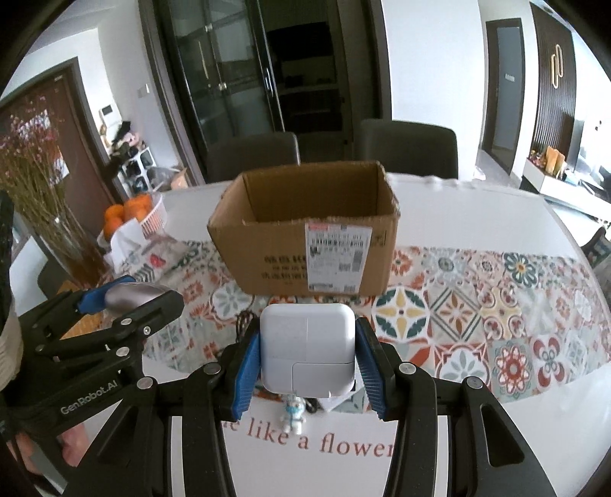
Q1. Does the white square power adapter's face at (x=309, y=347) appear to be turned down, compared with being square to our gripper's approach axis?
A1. No

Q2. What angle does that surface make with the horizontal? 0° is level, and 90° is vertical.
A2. 23°

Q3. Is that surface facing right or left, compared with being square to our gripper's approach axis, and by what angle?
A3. Left by 6°

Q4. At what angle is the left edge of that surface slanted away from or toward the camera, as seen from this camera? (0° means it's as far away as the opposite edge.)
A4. Away from the camera by 4°

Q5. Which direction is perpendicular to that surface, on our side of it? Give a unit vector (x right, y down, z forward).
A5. x=-0.09, y=-0.40, z=-0.91

